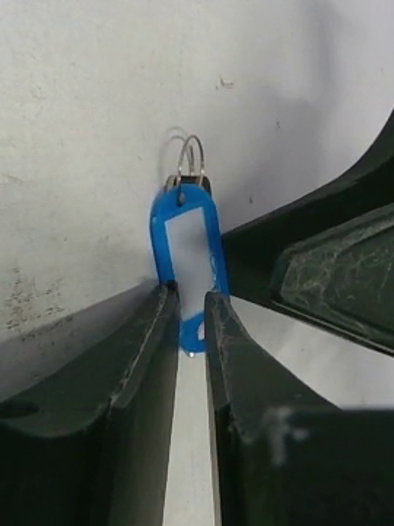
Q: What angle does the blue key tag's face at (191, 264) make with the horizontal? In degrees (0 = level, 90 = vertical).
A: 16 degrees
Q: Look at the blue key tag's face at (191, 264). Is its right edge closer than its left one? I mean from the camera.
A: no
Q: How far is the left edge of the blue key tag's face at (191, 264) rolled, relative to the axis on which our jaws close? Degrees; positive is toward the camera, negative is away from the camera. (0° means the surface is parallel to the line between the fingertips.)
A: 47
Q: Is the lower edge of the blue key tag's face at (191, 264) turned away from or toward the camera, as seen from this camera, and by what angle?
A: away by 11 degrees
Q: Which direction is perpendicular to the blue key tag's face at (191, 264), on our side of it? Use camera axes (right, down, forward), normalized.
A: (0.71, 0.13, -0.69)
